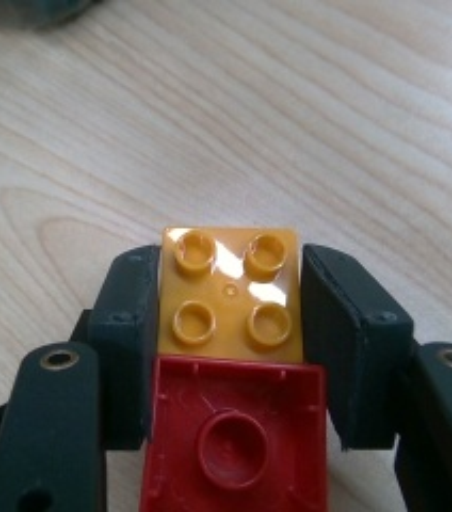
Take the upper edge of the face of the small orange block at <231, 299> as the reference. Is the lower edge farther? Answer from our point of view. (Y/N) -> N
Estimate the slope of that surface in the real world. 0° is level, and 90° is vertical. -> 2 degrees
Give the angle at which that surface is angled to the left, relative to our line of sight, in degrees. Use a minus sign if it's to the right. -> -6
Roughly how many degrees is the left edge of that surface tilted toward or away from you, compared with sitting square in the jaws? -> 1 degree toward me
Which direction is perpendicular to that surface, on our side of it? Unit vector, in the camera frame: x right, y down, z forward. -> x=0.09, y=-0.36, z=-0.93
